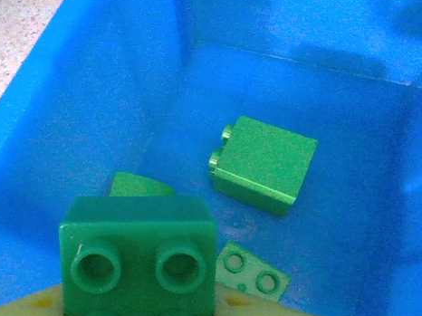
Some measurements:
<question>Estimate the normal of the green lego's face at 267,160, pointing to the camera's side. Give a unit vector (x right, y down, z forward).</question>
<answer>x=-0.02, y=-0.36, z=-0.93</answer>
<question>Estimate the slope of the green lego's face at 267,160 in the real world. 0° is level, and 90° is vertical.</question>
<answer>3 degrees.</answer>
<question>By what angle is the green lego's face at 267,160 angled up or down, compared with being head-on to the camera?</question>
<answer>21 degrees up.</answer>
